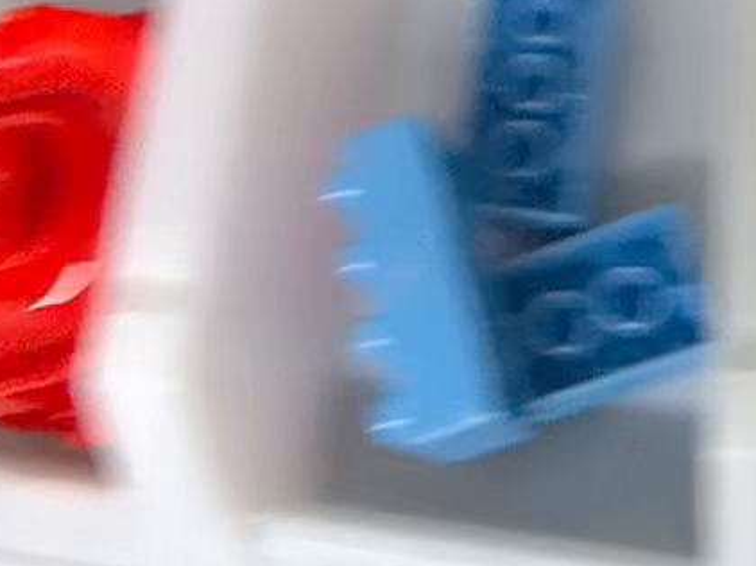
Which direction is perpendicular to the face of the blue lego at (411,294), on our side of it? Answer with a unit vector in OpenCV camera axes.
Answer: x=-0.40, y=-0.19, z=-0.90
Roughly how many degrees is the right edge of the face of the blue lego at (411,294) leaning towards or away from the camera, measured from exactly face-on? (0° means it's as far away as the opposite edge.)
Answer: 22 degrees towards the camera.
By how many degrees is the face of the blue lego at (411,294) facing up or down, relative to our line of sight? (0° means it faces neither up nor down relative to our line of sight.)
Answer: 11 degrees up.
